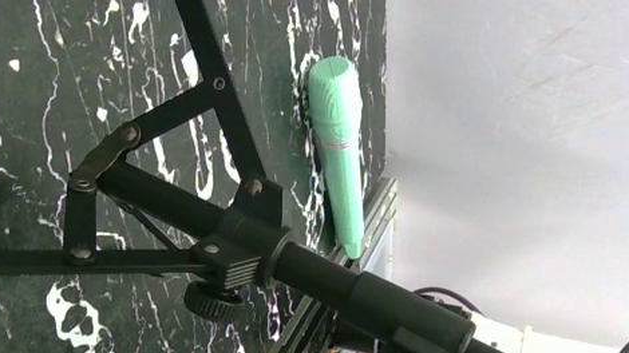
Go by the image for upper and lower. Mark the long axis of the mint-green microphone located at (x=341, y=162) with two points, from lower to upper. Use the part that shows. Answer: (x=353, y=258) and (x=328, y=57)
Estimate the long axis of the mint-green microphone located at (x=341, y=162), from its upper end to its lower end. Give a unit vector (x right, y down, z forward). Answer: (0.14, 0.72, 0.68)
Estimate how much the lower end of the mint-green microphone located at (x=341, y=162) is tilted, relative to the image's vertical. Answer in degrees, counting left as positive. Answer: -7
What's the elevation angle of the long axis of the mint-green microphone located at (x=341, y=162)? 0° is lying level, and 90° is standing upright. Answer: 3°
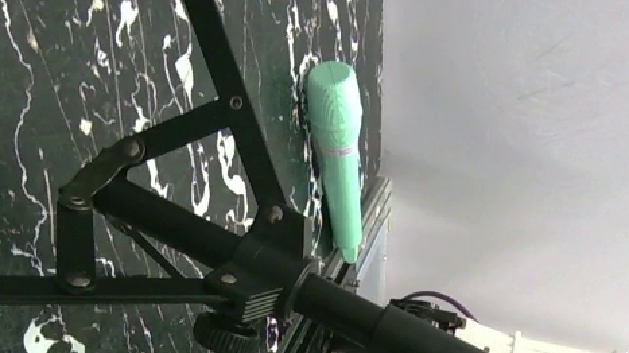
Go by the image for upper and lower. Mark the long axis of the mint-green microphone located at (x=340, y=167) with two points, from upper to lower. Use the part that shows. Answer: (x=329, y=61) and (x=351, y=263)
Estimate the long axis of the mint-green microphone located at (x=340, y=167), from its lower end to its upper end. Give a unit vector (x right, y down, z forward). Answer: (-0.11, -0.70, -0.70)
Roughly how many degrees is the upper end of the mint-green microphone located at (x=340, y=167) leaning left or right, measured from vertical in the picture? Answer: 6° left
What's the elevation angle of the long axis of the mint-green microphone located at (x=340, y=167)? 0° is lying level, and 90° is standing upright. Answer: 3°
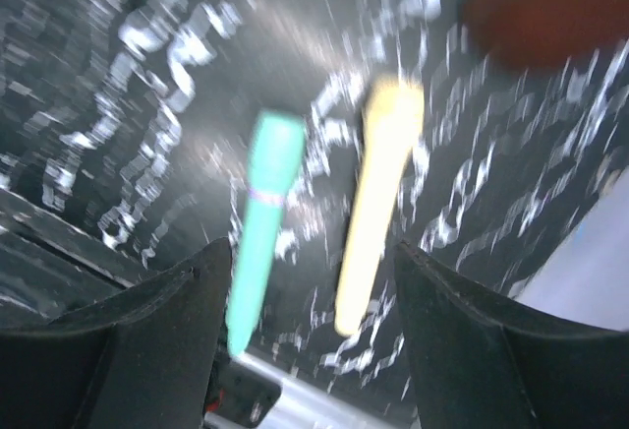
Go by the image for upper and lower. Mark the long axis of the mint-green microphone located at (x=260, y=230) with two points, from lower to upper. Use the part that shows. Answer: (x=235, y=356) and (x=283, y=113)
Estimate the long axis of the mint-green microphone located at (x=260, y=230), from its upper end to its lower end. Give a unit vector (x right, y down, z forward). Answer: (-0.22, 0.92, 0.34)
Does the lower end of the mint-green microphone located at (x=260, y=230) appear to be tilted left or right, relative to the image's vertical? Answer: left
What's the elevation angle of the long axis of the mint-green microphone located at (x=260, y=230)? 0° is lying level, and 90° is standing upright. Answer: 2°
